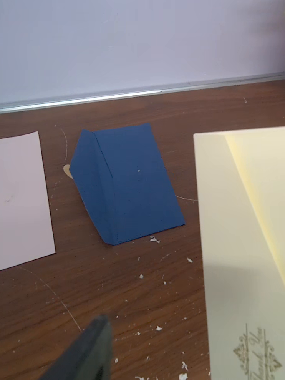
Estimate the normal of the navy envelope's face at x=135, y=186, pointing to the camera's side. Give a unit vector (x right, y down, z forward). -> x=0.02, y=-0.55, z=-0.83
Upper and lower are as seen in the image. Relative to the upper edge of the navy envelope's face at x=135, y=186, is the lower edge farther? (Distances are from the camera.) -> No
